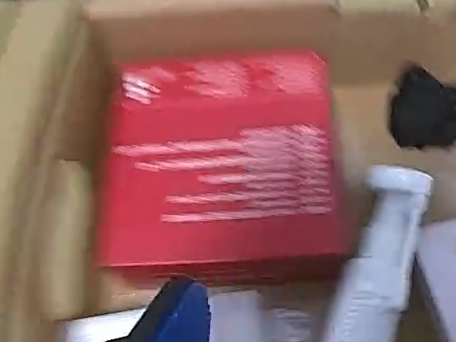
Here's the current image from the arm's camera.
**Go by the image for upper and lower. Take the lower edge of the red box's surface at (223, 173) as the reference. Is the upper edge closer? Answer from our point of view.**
No

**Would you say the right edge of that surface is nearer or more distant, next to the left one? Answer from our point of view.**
Nearer

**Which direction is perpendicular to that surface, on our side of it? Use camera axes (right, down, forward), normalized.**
[-0.14, -0.45, -0.88]

